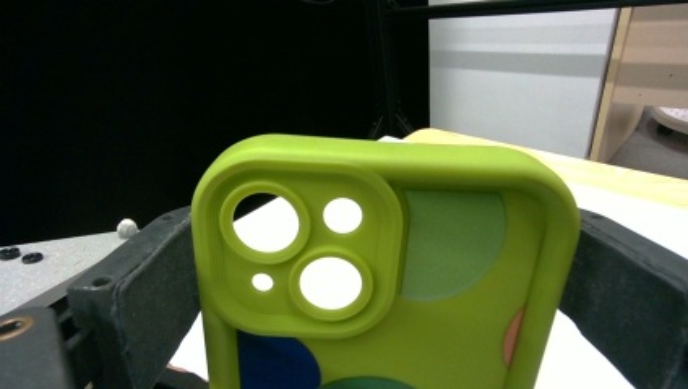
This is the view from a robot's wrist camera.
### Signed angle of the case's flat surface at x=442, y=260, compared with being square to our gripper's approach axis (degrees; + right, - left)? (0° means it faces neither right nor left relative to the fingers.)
-1

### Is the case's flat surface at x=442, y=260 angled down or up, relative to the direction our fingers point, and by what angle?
down by 2 degrees

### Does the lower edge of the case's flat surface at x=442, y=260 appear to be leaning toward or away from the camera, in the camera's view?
away

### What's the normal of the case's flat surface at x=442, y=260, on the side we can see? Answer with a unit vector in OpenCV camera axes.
[0.00, 0.33, -0.94]

